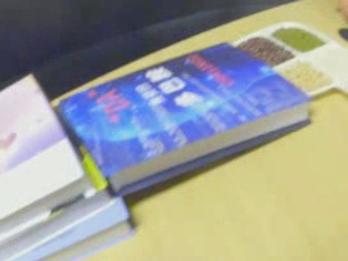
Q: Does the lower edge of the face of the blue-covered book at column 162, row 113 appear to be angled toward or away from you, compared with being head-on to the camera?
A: toward
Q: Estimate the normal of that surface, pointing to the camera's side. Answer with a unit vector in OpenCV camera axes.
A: [-0.15, -0.77, -0.62]
